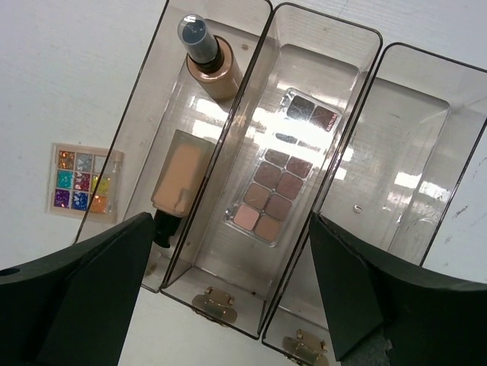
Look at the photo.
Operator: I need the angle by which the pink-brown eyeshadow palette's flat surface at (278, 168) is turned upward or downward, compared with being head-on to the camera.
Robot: 3 degrees up
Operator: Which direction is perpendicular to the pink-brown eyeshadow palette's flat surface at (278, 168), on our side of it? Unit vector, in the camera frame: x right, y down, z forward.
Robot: [-0.16, 0.00, -0.99]
